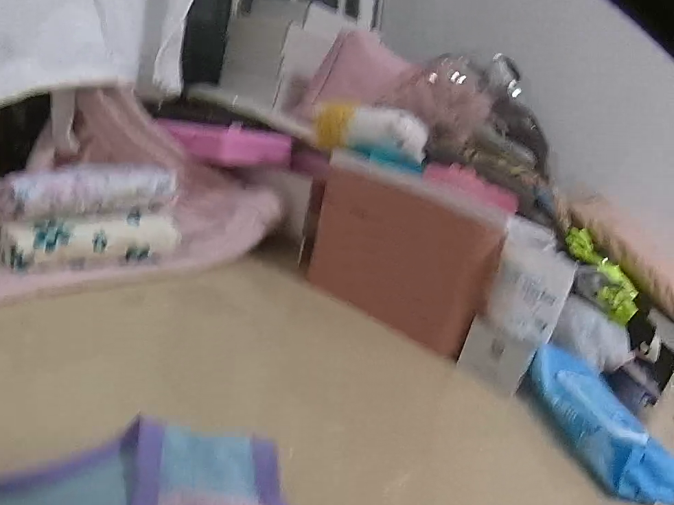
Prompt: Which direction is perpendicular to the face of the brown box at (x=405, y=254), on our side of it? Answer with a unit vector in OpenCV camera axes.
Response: (-0.55, -0.01, -0.84)

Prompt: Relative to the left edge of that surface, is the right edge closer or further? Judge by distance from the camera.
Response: Closer

